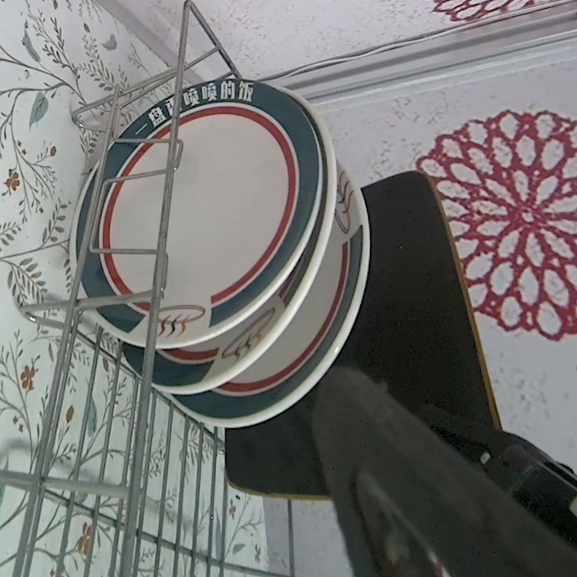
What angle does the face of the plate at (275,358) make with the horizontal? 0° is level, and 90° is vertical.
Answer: 69°
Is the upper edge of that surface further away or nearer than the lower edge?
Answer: further away
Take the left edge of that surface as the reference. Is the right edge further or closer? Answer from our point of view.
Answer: closer
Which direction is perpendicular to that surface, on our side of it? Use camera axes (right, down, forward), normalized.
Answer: [-0.63, -0.45, -0.63]
